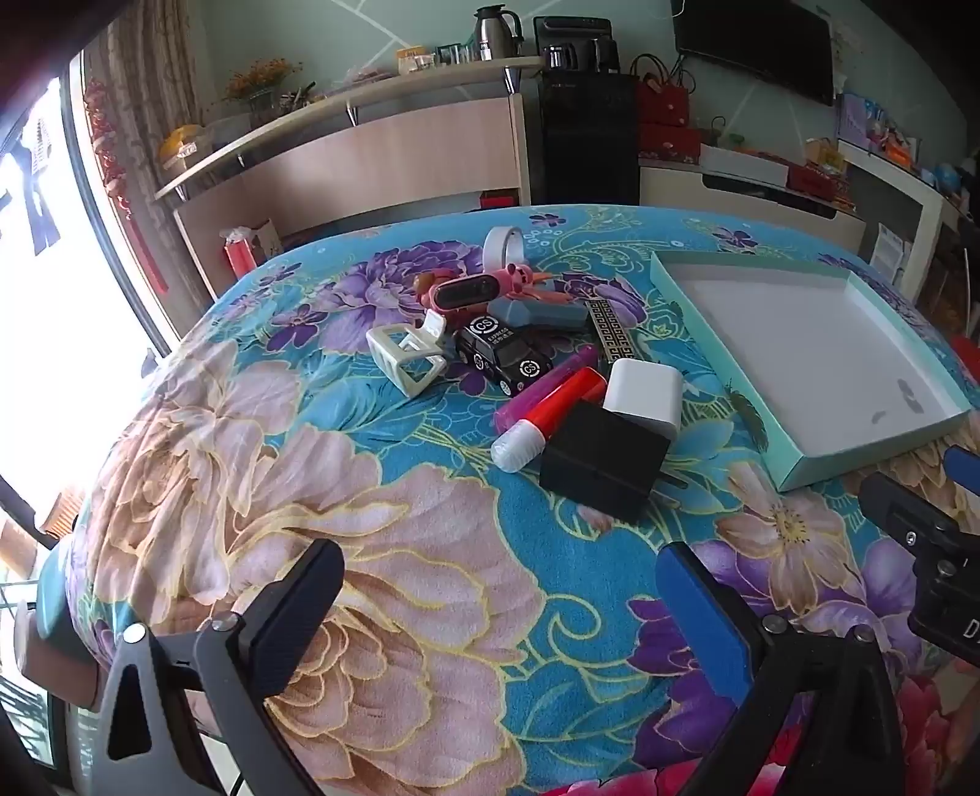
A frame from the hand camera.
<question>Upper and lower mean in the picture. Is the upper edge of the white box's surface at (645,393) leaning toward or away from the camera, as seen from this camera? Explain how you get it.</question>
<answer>Normal (right, down, forward): [-0.16, -0.67, -0.72]
Result: Away</answer>
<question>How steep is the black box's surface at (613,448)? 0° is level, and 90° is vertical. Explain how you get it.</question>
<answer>Normal (right, down, forward): [-0.04, -0.71, -0.71]
Up: [-0.12, -0.70, -0.71]
Result: 5 degrees</answer>
